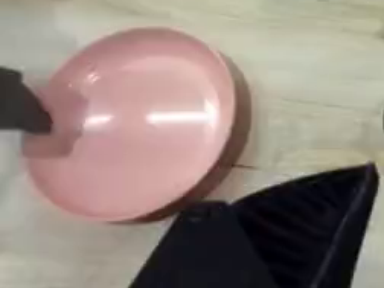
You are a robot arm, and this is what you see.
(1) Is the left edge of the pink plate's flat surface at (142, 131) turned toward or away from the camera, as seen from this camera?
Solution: away
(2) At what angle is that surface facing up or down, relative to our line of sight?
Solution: up by 22 deg
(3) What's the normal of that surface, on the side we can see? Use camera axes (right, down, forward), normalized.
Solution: (-0.41, -0.31, -0.86)
